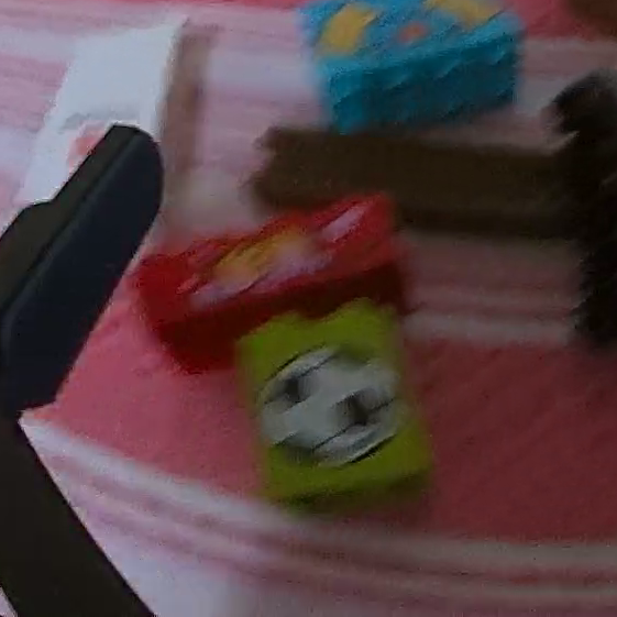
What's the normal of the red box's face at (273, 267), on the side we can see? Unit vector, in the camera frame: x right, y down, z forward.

(-0.16, -0.41, -0.90)

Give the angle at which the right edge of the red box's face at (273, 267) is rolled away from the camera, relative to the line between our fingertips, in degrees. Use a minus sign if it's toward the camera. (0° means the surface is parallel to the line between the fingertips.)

-2

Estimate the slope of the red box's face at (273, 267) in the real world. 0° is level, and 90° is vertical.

2°

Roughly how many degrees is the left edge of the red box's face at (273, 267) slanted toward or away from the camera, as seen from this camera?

13° away

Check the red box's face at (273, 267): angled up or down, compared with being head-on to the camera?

up

